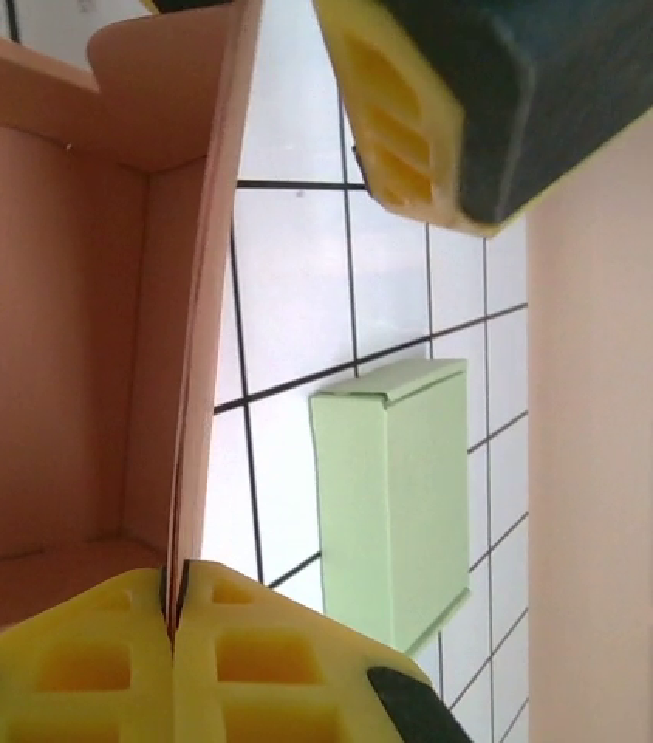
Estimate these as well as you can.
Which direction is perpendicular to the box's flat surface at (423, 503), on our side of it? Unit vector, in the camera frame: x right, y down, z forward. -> (0.84, 0.04, -0.54)
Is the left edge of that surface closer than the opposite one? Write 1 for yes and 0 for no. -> 1
